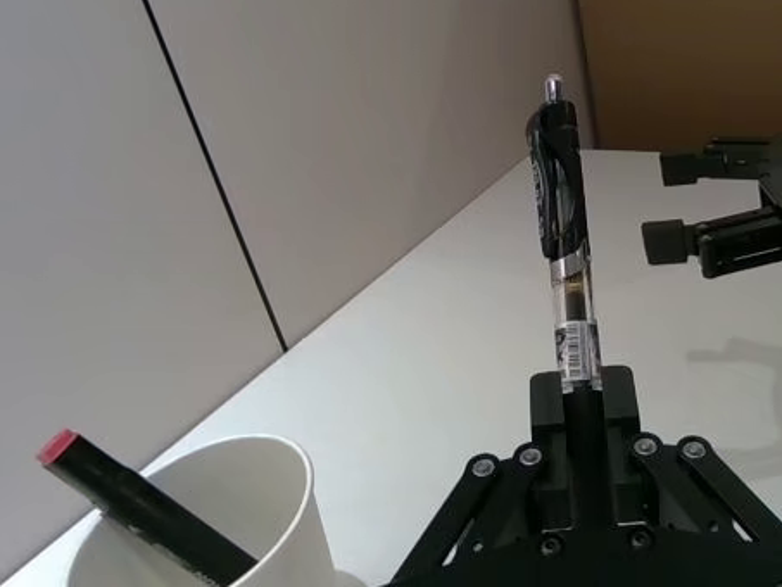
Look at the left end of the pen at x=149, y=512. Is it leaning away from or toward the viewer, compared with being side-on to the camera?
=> toward
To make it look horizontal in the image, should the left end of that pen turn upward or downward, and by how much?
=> turn it 35° down
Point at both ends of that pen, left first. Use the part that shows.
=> x=49, y=442 and x=244, y=579
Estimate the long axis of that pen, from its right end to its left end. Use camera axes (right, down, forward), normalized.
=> x=-0.69, y=-0.67, z=-0.27
